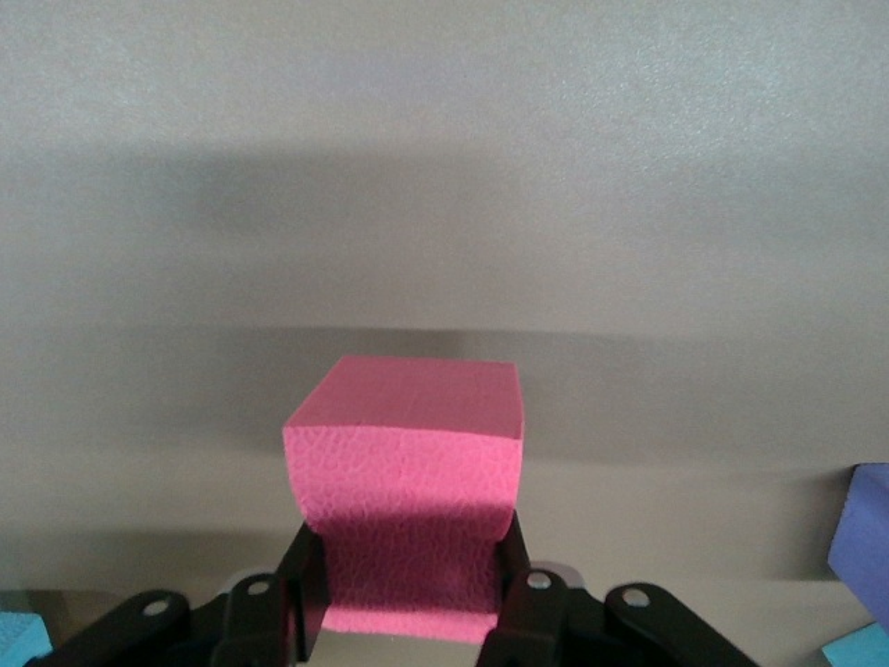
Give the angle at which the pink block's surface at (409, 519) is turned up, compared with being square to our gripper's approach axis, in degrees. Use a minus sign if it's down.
-10

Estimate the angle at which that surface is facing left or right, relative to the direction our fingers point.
left by 7 deg

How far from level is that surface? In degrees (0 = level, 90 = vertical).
6 deg

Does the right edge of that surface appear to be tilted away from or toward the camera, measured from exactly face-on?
toward

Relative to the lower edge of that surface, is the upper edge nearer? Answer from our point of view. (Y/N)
Y

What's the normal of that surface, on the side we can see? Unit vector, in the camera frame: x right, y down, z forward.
x=-0.12, y=0.28, z=-0.95

